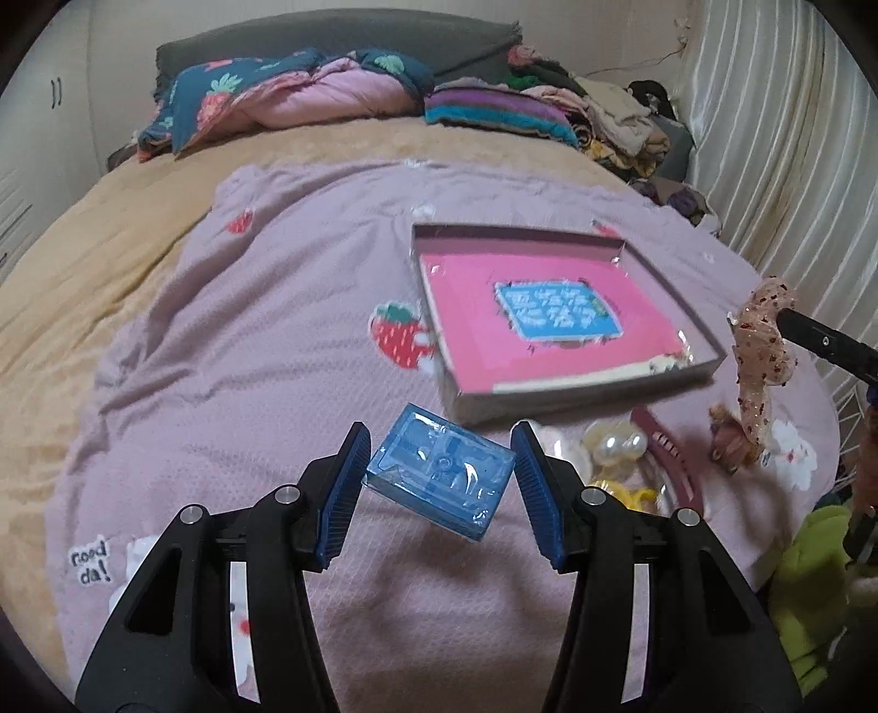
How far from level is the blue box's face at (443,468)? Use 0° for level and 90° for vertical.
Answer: 8 degrees
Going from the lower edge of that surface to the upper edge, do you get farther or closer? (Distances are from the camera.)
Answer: farther
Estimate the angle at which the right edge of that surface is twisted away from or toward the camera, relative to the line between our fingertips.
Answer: 3 degrees away
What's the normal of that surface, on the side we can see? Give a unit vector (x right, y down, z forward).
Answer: (0.07, -0.55, -0.83)
